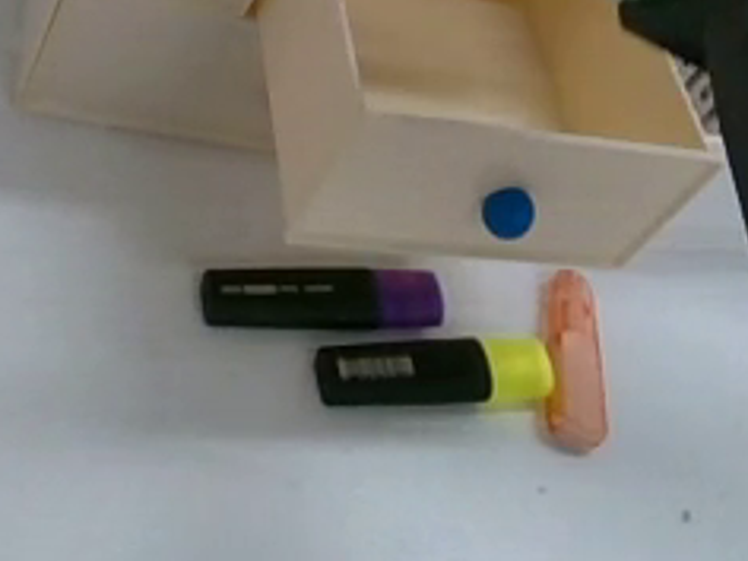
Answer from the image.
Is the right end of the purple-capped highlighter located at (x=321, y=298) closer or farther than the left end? farther
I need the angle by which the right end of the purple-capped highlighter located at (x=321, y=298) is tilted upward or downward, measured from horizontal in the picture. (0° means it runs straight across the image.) 0 degrees
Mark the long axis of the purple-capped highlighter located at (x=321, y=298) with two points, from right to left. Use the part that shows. (x=442, y=299) and (x=200, y=297)
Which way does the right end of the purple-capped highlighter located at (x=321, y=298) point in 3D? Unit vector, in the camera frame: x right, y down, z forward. x=0.91, y=0.01, z=0.41
